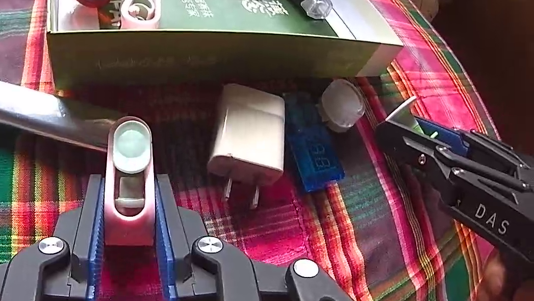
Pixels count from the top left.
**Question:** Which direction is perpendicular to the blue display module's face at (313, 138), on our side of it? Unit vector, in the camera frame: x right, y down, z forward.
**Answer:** x=0.47, y=-0.47, z=-0.75

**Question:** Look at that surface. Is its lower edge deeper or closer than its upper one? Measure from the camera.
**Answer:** Closer

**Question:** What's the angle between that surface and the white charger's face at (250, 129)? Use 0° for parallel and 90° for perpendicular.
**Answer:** 5 degrees

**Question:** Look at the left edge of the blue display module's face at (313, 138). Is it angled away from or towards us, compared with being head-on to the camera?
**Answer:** Towards us

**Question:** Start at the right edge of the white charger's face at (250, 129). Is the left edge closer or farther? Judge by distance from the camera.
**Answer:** Closer

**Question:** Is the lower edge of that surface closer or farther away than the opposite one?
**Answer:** Closer

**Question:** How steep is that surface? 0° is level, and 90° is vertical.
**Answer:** 2 degrees

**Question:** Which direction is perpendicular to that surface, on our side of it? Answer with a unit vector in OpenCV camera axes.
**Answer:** x=0.40, y=-0.44, z=-0.80

